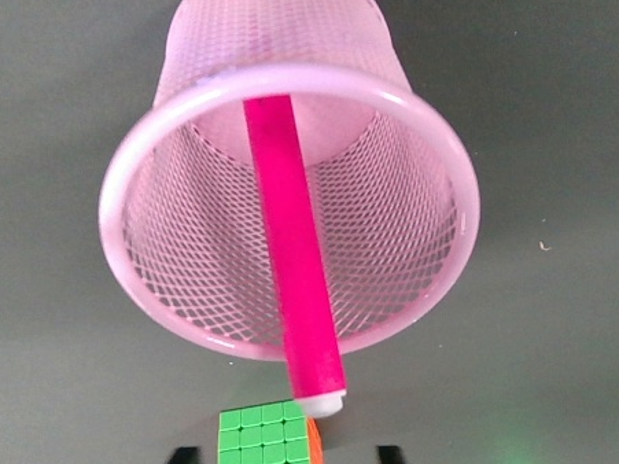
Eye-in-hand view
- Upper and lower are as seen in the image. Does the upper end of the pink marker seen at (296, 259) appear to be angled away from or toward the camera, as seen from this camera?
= away
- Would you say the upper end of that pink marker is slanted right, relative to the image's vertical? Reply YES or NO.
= NO
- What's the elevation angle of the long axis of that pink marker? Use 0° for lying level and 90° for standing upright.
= 59 degrees
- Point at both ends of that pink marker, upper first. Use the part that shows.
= (269, 96) and (322, 416)
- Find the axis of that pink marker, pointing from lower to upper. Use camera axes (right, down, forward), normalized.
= (-0.16, -0.93, 0.33)
